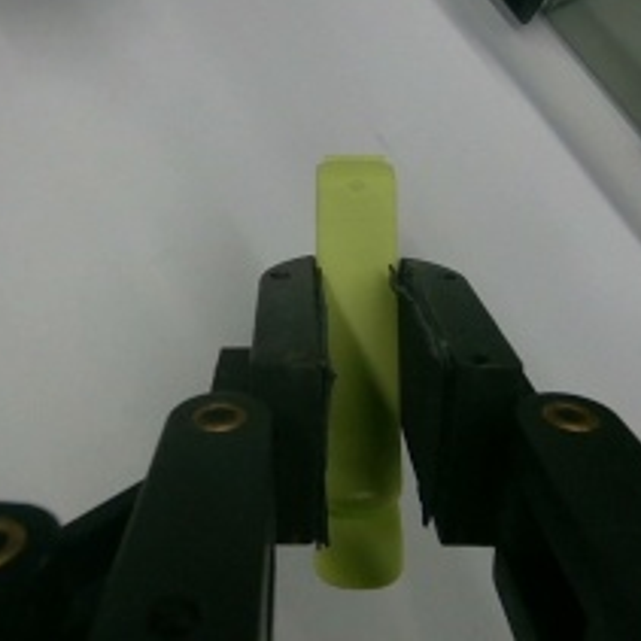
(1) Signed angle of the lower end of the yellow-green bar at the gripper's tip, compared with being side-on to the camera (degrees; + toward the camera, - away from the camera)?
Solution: 6
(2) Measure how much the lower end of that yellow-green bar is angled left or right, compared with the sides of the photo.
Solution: right by 2 degrees
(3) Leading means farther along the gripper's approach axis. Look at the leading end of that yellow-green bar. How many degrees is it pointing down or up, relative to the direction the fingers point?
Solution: up by 59 degrees
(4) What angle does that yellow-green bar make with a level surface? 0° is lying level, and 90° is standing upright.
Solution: 7 degrees
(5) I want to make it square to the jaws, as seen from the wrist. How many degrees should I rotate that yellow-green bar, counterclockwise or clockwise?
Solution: turn it clockwise by 1 degree
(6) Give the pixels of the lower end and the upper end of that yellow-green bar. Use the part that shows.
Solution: (371, 588) and (355, 156)
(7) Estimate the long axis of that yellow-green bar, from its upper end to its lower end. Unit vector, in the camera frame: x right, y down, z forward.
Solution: [0.02, 0.99, -0.16]
